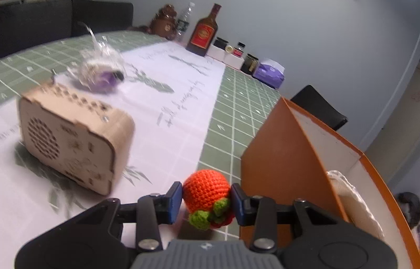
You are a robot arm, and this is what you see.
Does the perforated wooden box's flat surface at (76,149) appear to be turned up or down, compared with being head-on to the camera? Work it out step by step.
Normal (right, down, forward): x=-0.06, y=0.49, z=-0.87
Result: down
